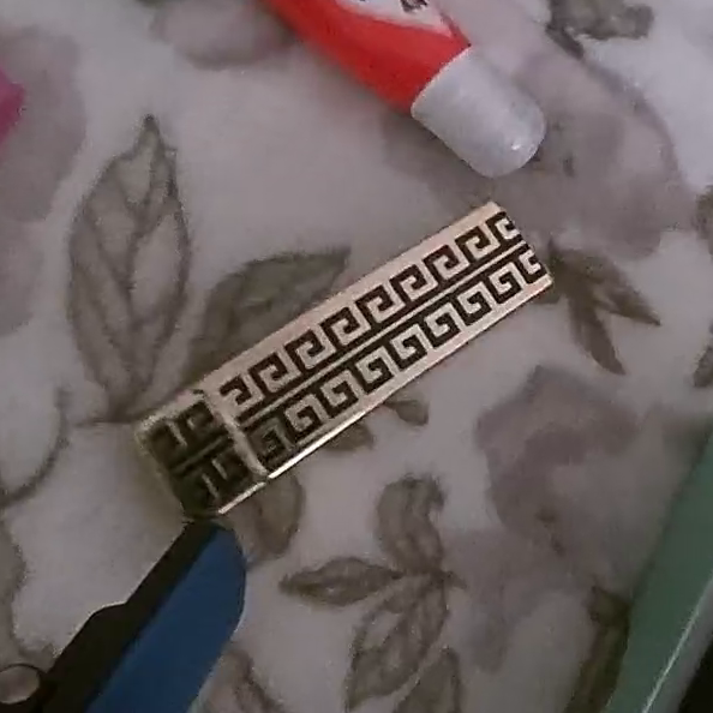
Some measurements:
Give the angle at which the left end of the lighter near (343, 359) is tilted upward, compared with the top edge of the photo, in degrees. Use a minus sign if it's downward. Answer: -35
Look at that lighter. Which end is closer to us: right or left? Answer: Left
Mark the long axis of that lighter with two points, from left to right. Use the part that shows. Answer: (163, 487) and (526, 235)
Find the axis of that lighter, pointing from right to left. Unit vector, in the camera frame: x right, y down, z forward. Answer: (-0.80, 0.55, -0.22)
